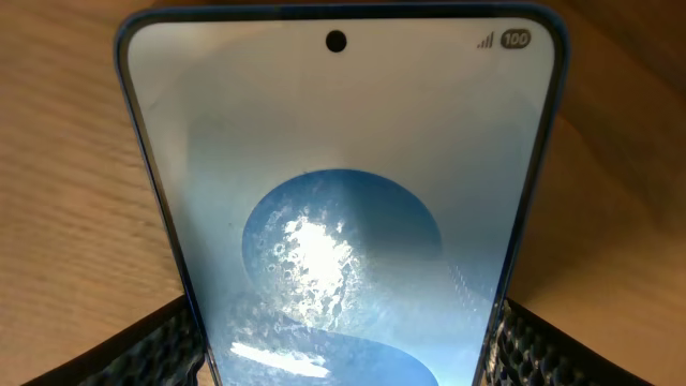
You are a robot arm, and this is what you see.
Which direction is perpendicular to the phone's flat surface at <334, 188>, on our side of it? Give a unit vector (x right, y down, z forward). [-0.03, 0.44, -0.90]
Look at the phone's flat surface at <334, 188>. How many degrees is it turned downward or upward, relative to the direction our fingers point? 0°
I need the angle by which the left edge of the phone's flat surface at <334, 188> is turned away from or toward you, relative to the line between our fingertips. away from me by 1°
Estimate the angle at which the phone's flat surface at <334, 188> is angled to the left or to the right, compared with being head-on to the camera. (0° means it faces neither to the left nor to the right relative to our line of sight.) to the left by 3°
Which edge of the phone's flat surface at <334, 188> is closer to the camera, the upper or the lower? the upper edge
